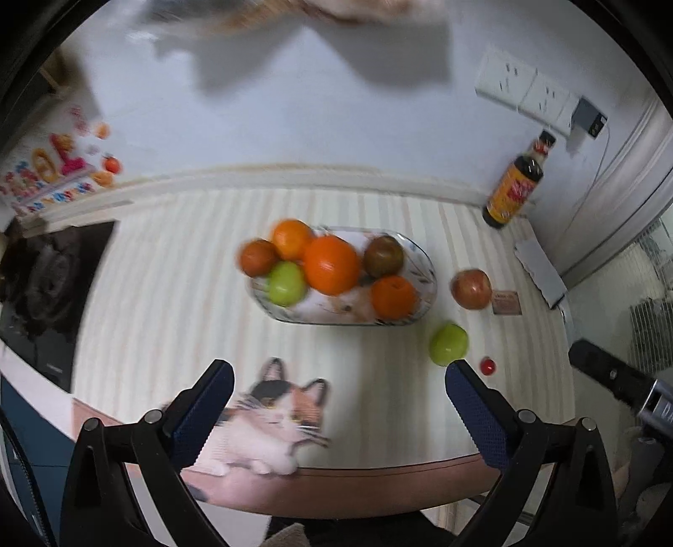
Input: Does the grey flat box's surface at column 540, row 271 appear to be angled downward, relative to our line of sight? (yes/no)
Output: No.
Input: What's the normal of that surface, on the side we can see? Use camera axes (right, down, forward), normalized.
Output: x=0.01, y=-0.45, z=-0.89
